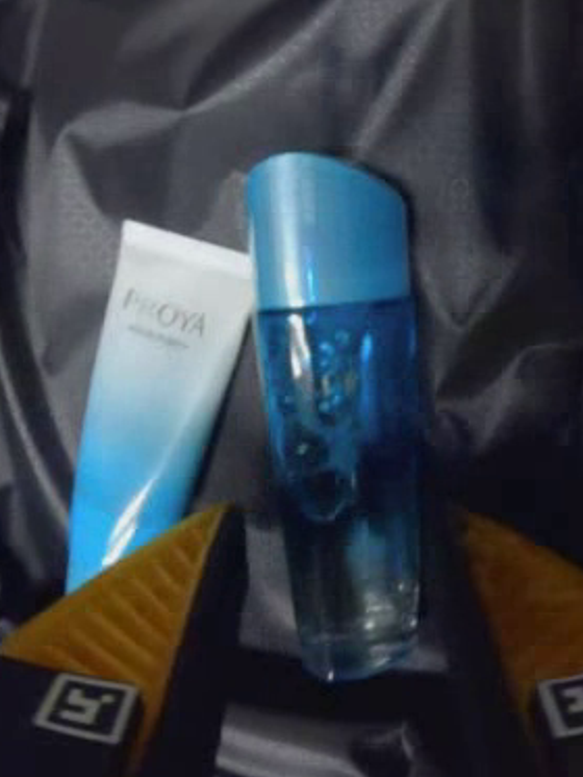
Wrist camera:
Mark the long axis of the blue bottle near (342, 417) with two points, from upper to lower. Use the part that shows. (323, 152) and (362, 678)
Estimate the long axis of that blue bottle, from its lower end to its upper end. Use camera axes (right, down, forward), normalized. [-0.07, -0.98, -0.20]
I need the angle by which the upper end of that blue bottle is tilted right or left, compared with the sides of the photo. 4° left
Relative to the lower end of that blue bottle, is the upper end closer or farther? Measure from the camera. Closer
